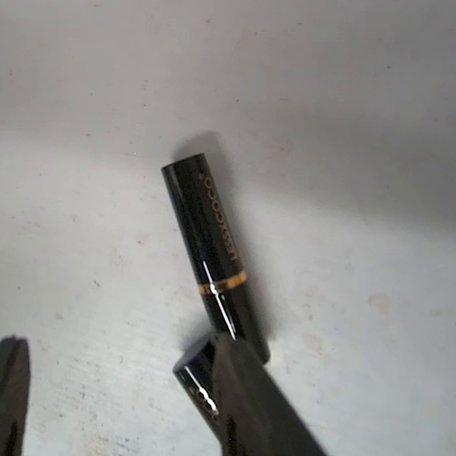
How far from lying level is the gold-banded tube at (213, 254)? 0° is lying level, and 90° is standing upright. 1°
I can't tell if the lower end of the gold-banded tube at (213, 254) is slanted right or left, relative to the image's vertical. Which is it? right
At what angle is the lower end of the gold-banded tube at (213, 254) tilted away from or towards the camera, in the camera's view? away by 8°
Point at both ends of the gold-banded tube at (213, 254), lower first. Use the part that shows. (253, 365) and (179, 159)
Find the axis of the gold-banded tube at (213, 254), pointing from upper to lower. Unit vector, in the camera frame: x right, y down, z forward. [0.35, 0.93, 0.10]
